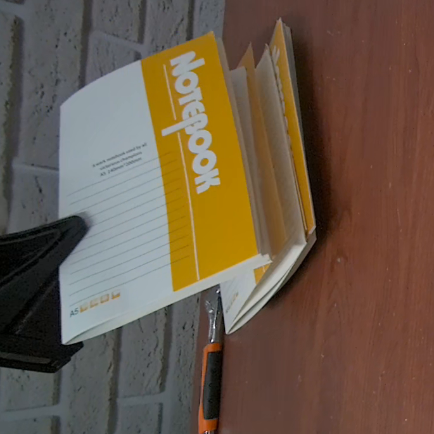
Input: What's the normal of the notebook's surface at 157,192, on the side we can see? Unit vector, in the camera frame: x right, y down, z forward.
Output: (-0.62, -0.35, -0.70)
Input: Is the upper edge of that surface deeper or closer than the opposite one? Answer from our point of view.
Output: Deeper
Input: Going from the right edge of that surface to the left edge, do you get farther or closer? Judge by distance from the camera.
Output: Farther
